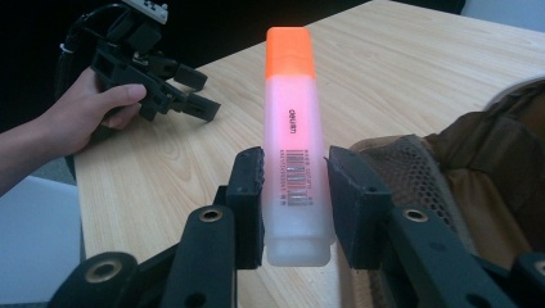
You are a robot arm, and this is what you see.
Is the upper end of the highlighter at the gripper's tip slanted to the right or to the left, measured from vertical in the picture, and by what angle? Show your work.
Ends: upper x=289, y=26; lower x=299, y=266
Result: To the left by 3°.
